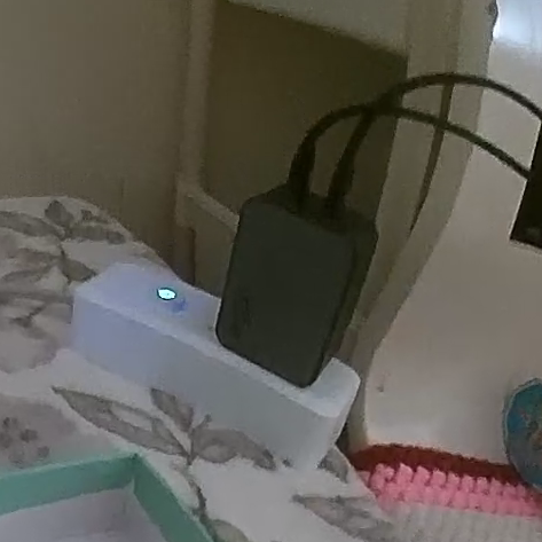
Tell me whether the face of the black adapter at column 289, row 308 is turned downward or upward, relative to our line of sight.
down
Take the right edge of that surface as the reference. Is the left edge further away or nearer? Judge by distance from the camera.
further away
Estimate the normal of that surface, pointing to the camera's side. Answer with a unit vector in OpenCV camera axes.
(-0.33, 0.32, -0.89)
